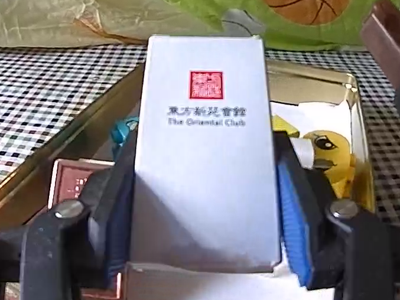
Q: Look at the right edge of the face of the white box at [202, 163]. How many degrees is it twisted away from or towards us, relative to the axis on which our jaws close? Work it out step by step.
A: Normal (right, down, forward): [0.03, -0.35, -0.94]
Line between the fingertips: [1.00, 0.01, 0.00]
Result: Away by 2°
